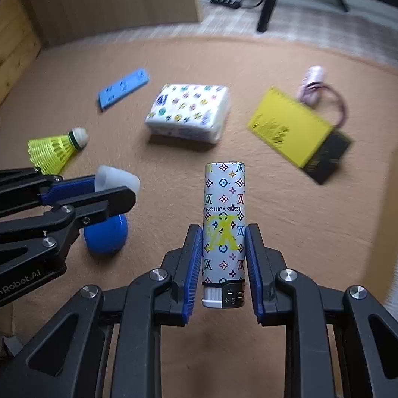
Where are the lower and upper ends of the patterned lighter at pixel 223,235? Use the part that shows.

220,308 and 226,161

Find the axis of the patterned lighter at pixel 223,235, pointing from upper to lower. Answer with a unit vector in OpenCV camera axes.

[-0.07, 0.98, -0.20]

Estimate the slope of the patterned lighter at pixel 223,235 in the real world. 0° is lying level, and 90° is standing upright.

6°.

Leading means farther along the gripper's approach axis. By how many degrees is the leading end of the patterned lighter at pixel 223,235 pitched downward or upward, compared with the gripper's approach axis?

Up by 57°.

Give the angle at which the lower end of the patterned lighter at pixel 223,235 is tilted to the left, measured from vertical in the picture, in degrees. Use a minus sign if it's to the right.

2

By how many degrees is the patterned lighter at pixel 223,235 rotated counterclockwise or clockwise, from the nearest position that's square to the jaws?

CW by 3°.

